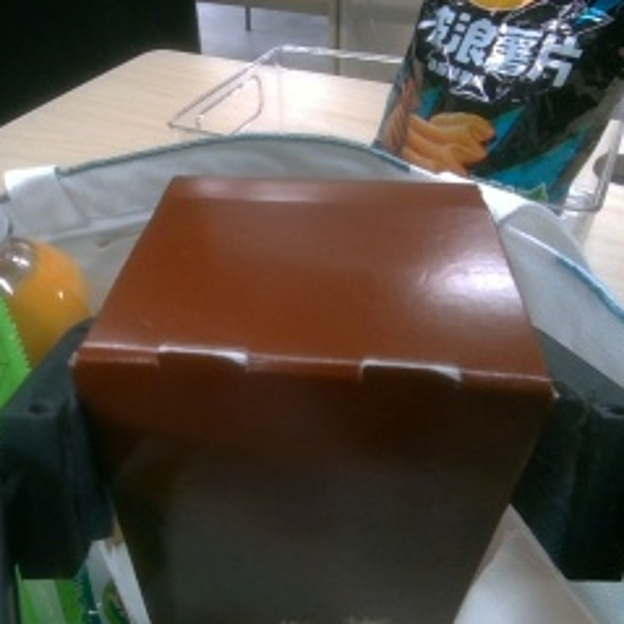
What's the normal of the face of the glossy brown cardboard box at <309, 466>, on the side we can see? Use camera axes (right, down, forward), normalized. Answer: x=-0.01, y=0.57, z=-0.82
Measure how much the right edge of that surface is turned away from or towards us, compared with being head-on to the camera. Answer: Towards by 2 degrees
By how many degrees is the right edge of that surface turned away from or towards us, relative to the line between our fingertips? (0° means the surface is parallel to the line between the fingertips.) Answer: Towards by 6 degrees
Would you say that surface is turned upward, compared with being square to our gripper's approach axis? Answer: No
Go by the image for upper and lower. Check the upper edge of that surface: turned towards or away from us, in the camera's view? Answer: Towards
